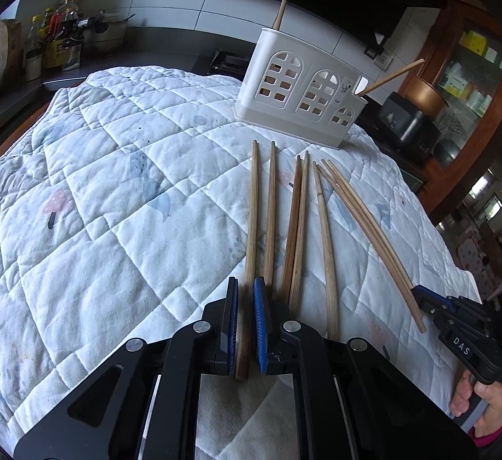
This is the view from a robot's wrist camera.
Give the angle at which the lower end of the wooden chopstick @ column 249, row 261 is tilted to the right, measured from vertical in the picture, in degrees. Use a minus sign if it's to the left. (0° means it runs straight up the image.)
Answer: -4
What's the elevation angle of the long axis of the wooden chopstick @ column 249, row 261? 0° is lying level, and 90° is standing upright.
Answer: 1 degree
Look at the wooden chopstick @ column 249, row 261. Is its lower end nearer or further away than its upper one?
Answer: nearer
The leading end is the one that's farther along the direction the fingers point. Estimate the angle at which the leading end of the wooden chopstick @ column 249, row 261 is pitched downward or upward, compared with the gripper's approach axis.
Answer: upward by 36 degrees
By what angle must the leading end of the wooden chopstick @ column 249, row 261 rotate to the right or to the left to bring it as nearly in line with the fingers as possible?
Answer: turn it to the left by 5 degrees
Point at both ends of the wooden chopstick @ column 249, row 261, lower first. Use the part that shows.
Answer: column 241, row 380 and column 257, row 140
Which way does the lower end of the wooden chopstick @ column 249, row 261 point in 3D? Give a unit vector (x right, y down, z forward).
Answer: [-0.05, 0.78, -0.63]
